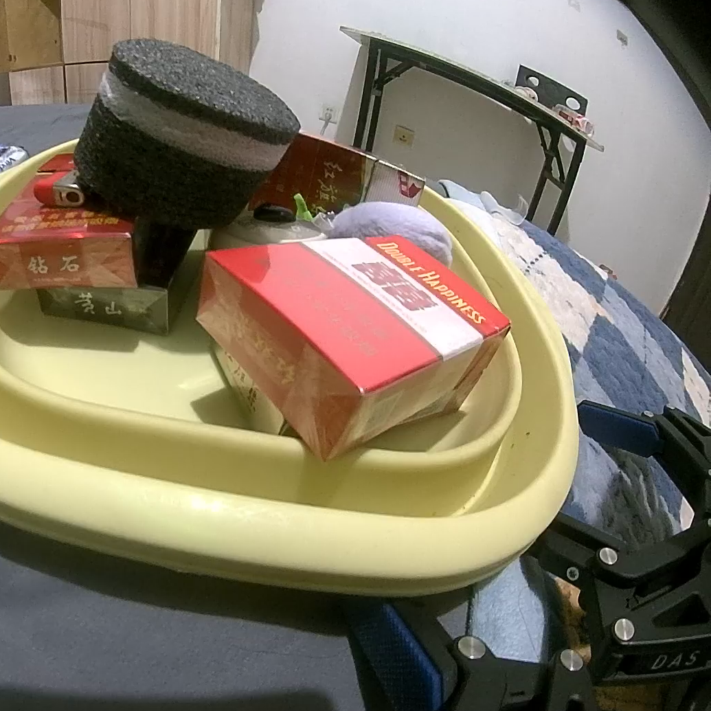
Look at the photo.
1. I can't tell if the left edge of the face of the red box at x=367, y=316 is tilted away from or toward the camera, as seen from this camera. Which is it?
toward
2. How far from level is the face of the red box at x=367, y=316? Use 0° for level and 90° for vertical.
4°
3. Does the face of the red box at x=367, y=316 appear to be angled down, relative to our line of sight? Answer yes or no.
no
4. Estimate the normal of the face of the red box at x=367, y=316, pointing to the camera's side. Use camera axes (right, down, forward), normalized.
x=0.39, y=-0.72, z=-0.57
